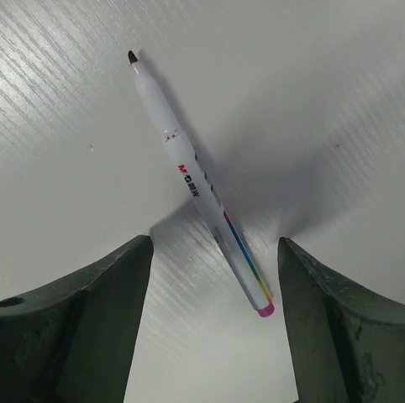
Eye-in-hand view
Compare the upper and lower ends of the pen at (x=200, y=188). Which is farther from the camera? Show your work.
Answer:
Ends: upper (x=128, y=52); lower (x=268, y=315)
Axis, lower to upper (right, down, forward): (-0.45, -0.83, -0.34)
Result: lower
